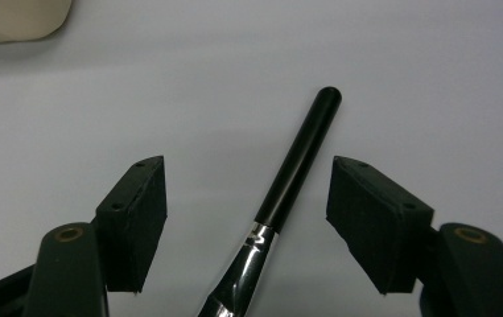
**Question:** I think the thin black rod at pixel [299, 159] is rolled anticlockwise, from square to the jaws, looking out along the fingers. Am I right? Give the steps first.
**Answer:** Ends: upper [334, 88]; lower [265, 226]
Axis, lower to upper (right, down, forward): [0.46, -0.84, 0.29]
Fingers: [-0.10, -0.31, 0.95]
Result: No.

